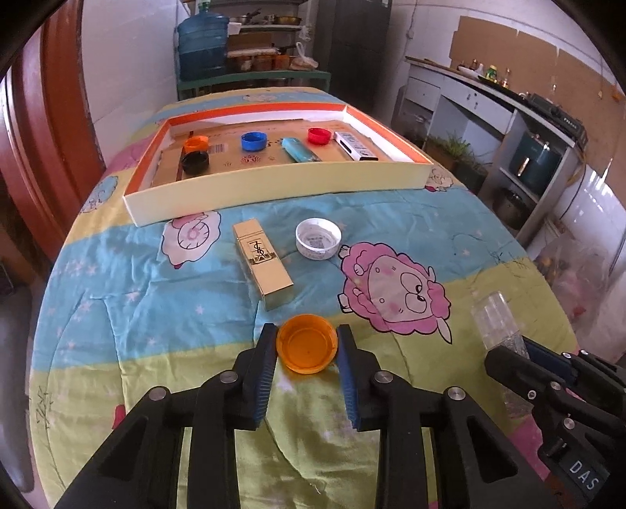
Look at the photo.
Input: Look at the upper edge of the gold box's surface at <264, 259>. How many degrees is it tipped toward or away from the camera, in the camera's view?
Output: Away by 38 deg
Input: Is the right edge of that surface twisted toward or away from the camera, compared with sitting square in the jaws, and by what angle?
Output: Away by 2 deg
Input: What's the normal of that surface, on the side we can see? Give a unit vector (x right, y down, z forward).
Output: [0.07, -0.64, -0.77]
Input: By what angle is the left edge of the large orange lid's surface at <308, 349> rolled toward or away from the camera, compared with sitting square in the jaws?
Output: 0 deg
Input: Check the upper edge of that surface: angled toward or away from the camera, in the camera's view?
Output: Away
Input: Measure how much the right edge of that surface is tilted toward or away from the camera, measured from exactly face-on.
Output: Away by 1 deg
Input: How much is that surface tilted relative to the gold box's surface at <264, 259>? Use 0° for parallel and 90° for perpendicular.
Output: 6 deg
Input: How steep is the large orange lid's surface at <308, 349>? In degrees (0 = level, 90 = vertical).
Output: 8 deg
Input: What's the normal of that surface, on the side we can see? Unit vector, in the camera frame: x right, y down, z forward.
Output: [0.03, -0.57, -0.82]
